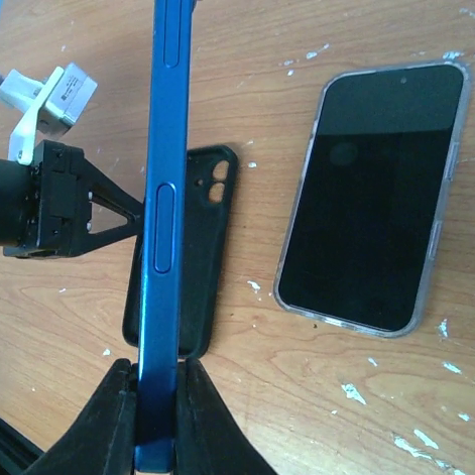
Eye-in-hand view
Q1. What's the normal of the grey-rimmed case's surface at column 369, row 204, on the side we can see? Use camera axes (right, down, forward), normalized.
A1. x=-0.45, y=-0.25, z=-0.86

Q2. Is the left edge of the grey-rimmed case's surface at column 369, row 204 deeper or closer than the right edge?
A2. deeper

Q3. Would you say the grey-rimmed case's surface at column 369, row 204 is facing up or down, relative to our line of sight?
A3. up

